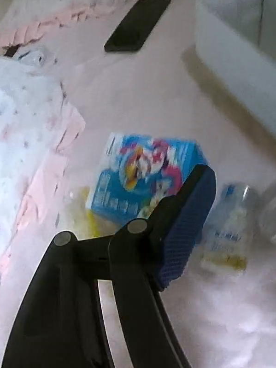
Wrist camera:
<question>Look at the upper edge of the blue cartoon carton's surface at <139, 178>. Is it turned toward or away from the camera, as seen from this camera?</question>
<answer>away from the camera</answer>
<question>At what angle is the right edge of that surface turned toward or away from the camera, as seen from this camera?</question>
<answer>28° toward the camera</answer>
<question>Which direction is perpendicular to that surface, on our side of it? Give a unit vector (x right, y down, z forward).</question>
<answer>x=-0.44, y=-0.38, z=-0.81</answer>
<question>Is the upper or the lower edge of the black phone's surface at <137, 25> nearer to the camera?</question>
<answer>the lower edge</answer>
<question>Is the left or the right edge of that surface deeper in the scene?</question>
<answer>the left edge</answer>
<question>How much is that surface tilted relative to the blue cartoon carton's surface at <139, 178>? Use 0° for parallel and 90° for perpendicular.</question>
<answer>0°</answer>
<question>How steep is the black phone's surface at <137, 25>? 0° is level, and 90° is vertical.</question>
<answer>2°</answer>
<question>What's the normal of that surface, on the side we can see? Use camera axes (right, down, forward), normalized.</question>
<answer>x=-0.44, y=-0.38, z=-0.81</answer>
